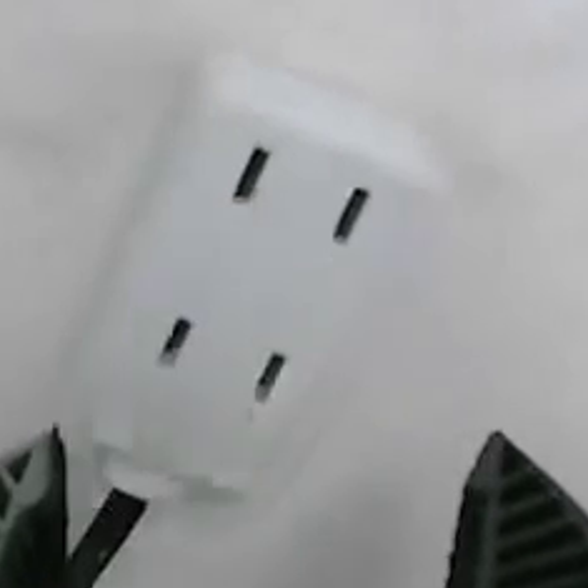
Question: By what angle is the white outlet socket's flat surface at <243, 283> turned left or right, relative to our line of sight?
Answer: 7° right.

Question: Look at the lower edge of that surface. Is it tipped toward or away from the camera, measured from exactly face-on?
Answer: Away from the camera.

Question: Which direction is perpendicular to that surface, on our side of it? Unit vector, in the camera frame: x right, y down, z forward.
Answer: x=0.15, y=0.51, z=-0.85

